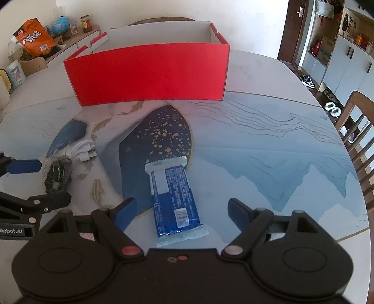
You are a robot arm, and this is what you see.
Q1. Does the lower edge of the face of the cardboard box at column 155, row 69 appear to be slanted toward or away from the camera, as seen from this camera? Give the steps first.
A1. Normal (right, down, forward): (-0.01, 0.82, -0.57)
Result: away

